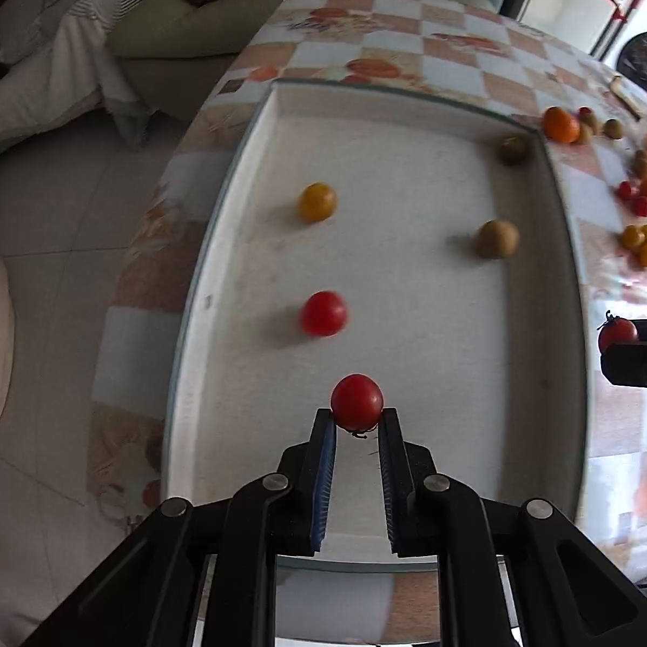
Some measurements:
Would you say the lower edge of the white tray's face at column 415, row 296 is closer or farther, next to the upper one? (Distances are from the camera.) closer
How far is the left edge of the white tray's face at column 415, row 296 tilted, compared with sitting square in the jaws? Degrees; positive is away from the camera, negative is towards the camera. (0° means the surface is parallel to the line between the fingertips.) -4
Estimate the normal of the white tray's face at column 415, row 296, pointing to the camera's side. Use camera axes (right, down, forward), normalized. (-0.02, -0.28, -0.96)
